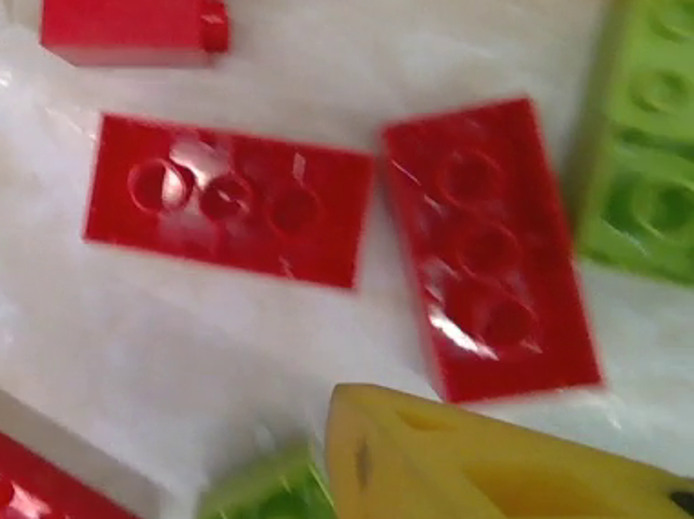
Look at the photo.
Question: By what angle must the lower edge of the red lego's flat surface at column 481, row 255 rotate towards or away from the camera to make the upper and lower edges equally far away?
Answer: Turn it 4 degrees towards the camera.

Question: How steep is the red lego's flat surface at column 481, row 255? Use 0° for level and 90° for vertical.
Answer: 3 degrees.

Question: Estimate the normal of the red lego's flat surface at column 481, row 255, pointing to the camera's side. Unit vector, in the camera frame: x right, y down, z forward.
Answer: [0.06, 0.07, -1.00]

